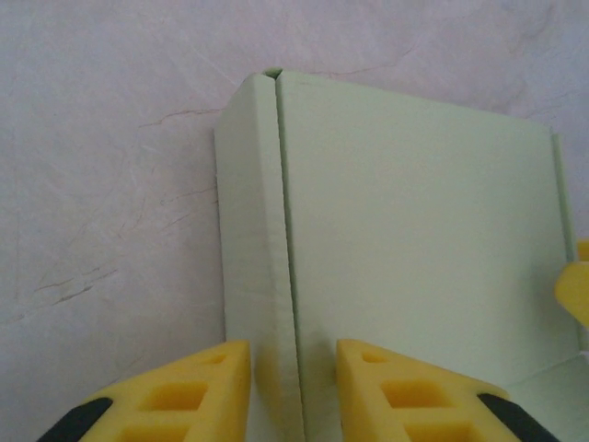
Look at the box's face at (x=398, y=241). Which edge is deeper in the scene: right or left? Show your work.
Normal (right, down, forward): (0.51, -0.08, -0.85)
Result: The right edge
